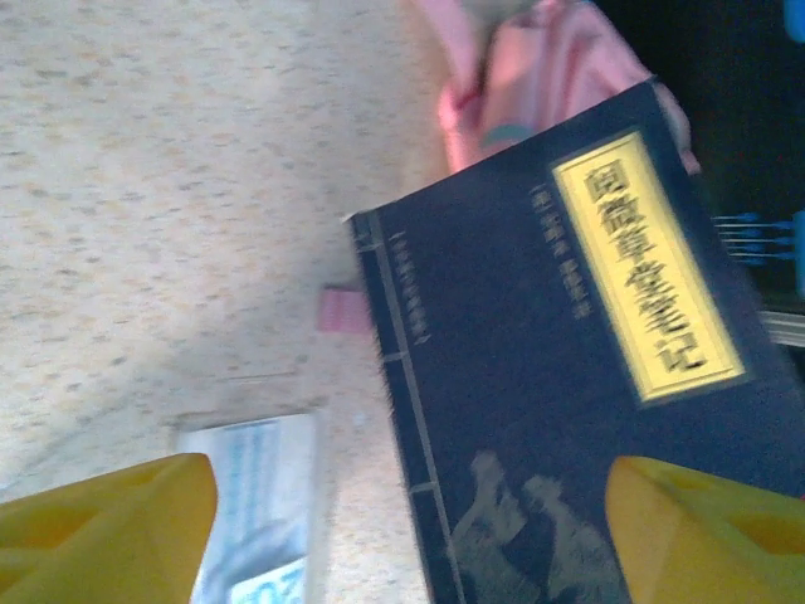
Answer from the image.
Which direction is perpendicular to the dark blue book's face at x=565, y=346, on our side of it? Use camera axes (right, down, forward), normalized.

(-0.40, -0.18, -0.90)

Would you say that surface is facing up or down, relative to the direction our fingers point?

up

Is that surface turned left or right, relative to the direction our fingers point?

left

